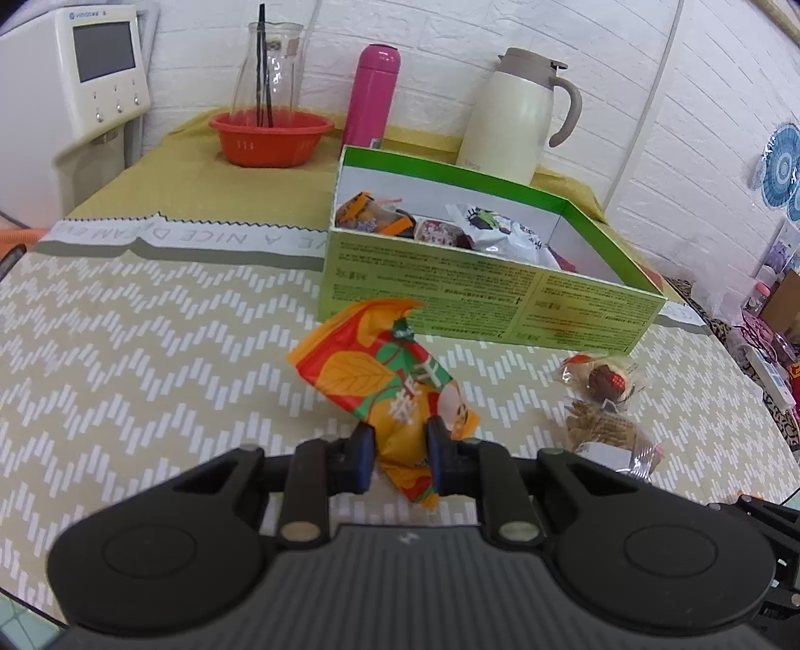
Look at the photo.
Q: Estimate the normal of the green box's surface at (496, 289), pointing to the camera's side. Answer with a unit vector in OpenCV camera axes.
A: x=0.09, y=0.66, z=-0.74
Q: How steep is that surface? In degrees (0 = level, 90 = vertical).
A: 89°
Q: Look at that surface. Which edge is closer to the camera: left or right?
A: left
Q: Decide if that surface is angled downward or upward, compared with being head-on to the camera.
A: down
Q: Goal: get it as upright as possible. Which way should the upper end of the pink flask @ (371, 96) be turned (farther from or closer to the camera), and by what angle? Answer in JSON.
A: {"turn": "closer", "degrees": 3}
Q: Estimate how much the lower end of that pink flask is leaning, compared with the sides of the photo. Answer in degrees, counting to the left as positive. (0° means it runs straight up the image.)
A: 13
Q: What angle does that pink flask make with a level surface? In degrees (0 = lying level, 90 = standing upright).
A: 87°
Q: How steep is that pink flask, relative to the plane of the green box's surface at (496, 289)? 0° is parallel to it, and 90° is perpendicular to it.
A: 3°
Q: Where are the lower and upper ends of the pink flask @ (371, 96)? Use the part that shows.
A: (360, 148) and (384, 44)
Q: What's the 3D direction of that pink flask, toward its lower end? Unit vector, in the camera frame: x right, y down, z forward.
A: x=-0.21, y=0.78, z=0.59
